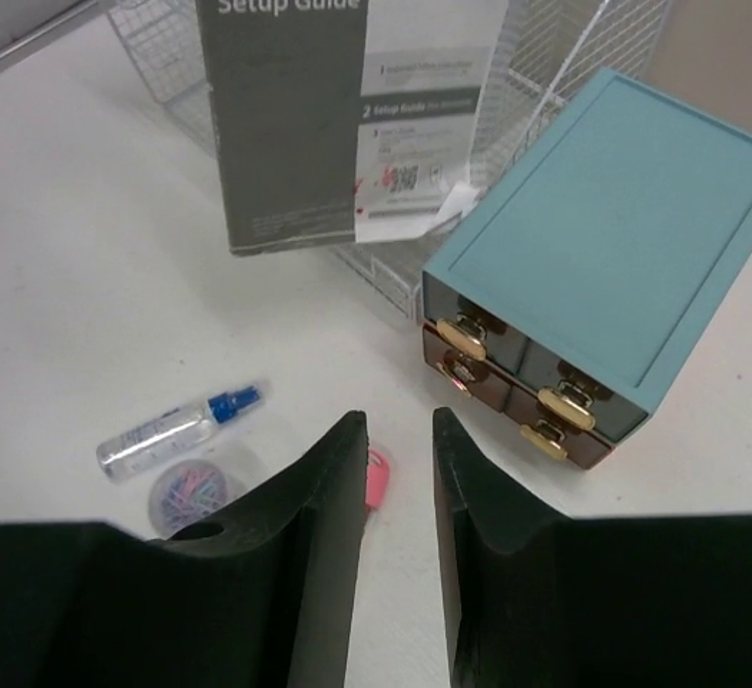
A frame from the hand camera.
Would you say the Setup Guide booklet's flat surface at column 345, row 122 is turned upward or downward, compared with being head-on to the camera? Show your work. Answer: Normal (right, down, forward): [0.40, 0.69, -0.60]
Result: Down
